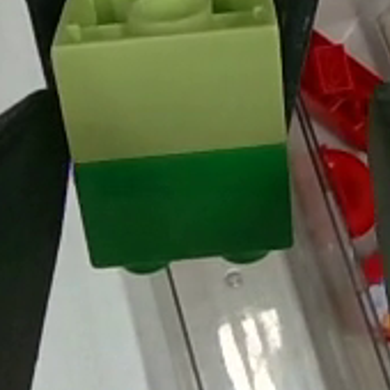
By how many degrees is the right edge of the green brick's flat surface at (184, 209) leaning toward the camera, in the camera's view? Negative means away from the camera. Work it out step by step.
Normal (right, down, forward): (0.00, 0.55, -0.83)
Result: 0
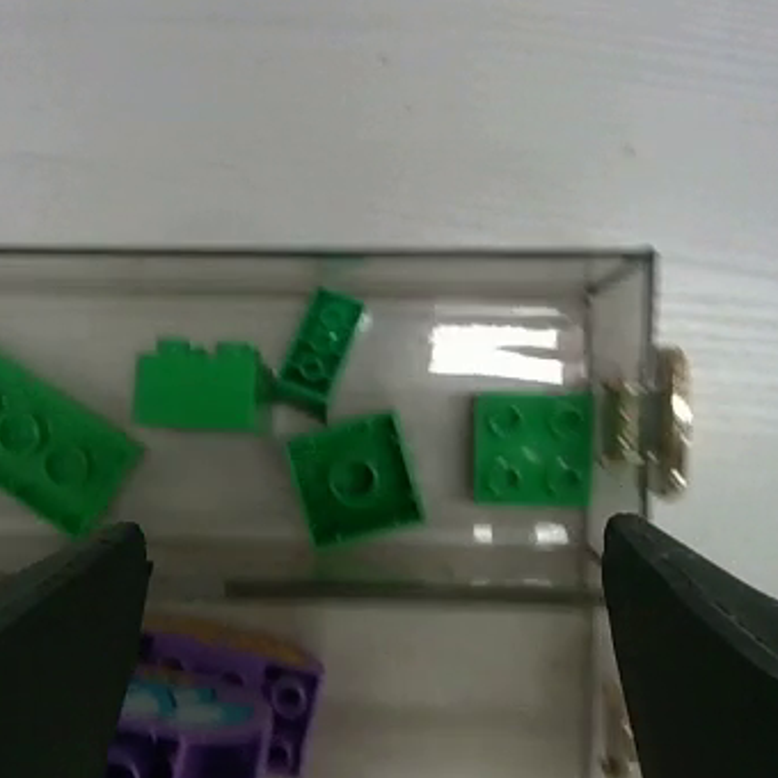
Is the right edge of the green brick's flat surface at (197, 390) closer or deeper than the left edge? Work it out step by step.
Normal (right, down, forward): (-0.07, -0.08, -0.99)
Result: Closer.
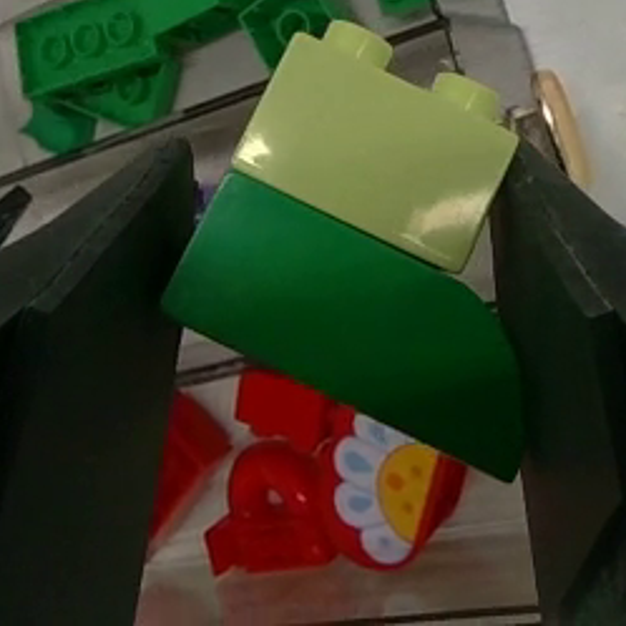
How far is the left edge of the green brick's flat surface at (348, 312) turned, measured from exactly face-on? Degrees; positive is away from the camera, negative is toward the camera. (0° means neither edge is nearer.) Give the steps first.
Normal (right, down, forward): (-0.05, -0.02, -1.00)
Result: 1
